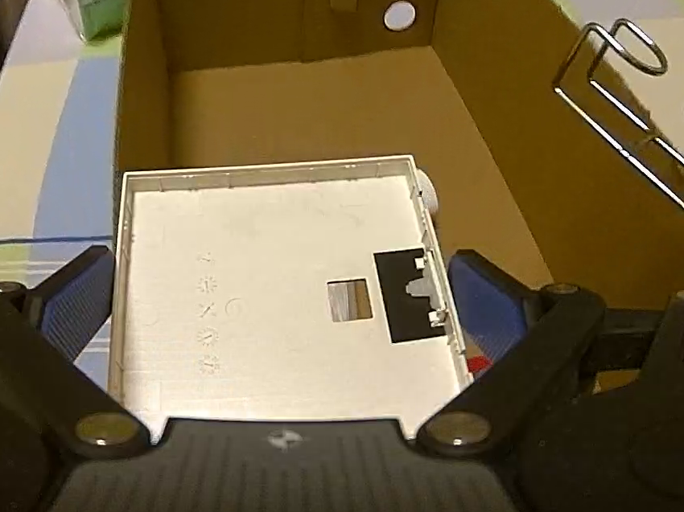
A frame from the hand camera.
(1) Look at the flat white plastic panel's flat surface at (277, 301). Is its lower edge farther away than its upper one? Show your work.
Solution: Normal (right, down, forward): [0.02, -0.48, -0.88]
Result: Nope
